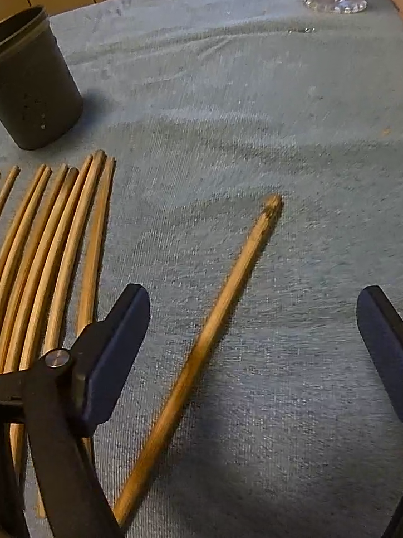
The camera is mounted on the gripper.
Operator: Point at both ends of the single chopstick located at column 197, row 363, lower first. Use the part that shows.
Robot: column 114, row 523 and column 277, row 194
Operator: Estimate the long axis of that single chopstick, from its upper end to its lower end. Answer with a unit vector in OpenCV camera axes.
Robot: x=-0.45, y=0.84, z=-0.30
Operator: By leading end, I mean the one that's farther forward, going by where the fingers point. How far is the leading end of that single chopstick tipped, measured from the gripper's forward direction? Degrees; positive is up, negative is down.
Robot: 40
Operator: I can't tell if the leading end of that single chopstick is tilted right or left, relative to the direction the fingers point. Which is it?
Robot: Right.
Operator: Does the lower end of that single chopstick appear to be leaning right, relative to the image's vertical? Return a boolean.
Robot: False
